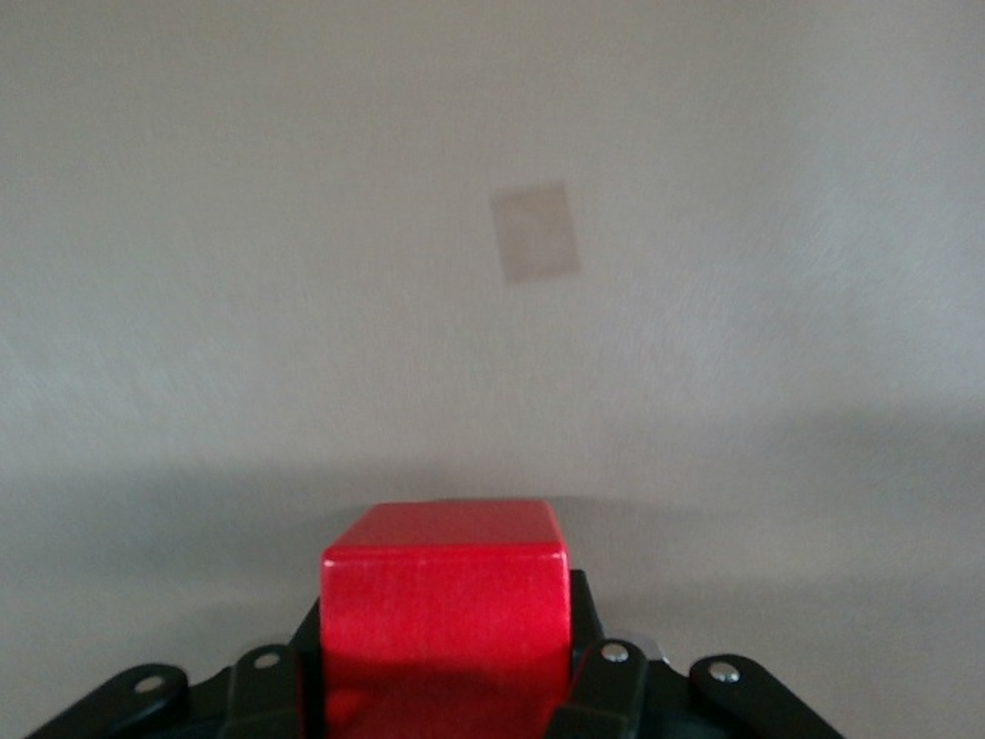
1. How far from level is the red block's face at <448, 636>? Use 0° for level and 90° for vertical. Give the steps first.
Normal (right, down, forward): [-0.01, -0.03, -1.00]
Up: [-0.02, -0.07, -1.00]
Result: 3 deg
